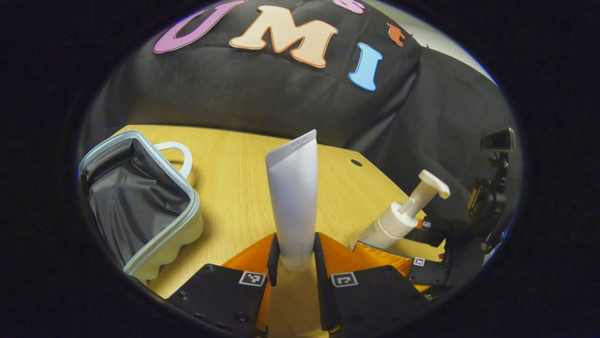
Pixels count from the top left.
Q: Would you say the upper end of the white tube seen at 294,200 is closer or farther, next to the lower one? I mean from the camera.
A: closer
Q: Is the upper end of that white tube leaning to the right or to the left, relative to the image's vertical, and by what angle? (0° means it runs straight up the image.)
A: to the left by 2 degrees
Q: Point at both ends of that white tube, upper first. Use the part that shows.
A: 292,129 and 297,271
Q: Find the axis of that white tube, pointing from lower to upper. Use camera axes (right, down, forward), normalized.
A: (-0.01, -0.94, -0.34)
